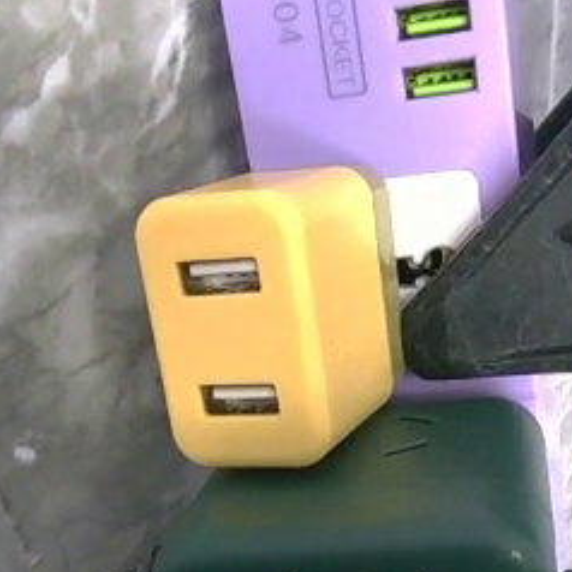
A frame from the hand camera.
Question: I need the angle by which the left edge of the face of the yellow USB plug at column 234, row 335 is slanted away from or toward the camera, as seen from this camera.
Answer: Away from the camera by 20 degrees.

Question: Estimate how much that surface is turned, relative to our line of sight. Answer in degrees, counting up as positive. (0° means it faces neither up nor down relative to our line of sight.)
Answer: -14

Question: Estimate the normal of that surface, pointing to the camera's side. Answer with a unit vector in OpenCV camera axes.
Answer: (-0.29, 0.17, -0.94)

